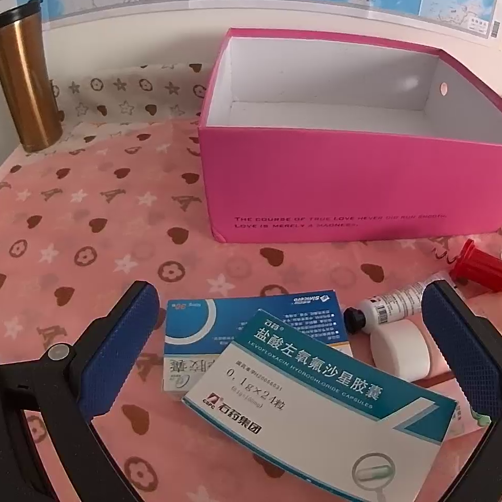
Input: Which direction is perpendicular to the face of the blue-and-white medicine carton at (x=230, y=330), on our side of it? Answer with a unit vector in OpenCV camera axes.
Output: (-0.01, -0.61, -0.79)
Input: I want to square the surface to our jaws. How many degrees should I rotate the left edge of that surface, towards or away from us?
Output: Turn it 4° away from us.
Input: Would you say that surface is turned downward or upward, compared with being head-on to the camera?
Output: Upward.
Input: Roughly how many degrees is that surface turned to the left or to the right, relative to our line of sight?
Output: 4° to the left.
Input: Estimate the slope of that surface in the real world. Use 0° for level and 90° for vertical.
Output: 1°.
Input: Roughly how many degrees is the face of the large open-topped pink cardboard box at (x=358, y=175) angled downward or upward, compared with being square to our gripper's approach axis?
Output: 28° downward.
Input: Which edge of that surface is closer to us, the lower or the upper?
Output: The upper edge.
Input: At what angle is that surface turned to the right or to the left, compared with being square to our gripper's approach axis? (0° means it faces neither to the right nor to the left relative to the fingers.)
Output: 4° to the right.
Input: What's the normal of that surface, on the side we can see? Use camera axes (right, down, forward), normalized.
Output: (-0.01, 0.81, -0.59)
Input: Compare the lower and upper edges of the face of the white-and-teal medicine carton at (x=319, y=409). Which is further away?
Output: The upper edge.
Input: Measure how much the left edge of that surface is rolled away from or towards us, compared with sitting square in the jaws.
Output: 0°.
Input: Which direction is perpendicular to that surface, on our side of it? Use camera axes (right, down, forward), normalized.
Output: (-0.08, -0.64, -0.77)
